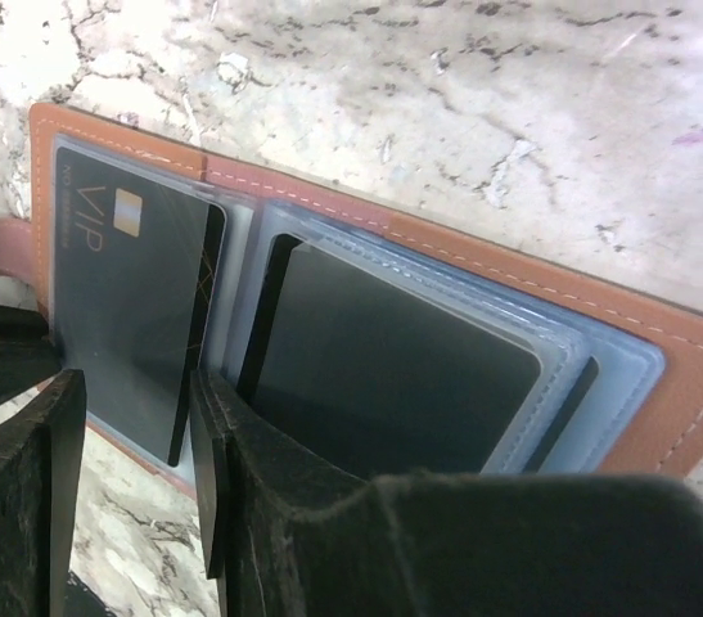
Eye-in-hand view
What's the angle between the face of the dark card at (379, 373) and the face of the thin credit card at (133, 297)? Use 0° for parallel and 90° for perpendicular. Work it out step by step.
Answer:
Normal (right, down, forward): x=-0.37, y=0.27, z=-0.89
Other normal: x=-0.36, y=0.32, z=-0.88
Result: 3°.
